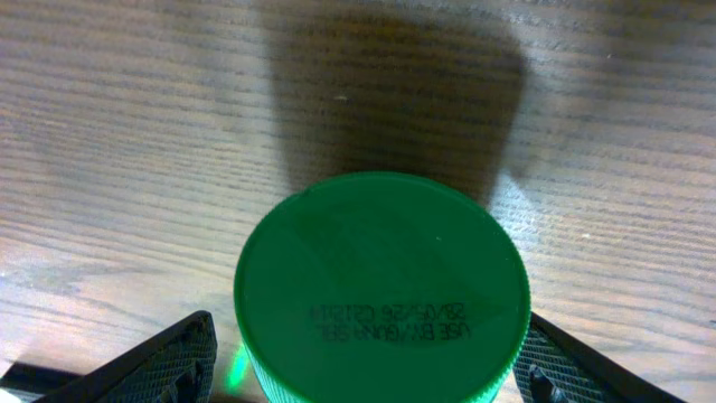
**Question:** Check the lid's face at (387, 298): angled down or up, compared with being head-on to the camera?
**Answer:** up

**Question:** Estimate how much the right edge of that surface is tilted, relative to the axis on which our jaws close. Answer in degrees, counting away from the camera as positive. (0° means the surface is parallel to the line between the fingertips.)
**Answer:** 0

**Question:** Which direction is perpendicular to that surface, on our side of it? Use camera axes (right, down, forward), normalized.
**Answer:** (0.01, -0.43, -0.90)

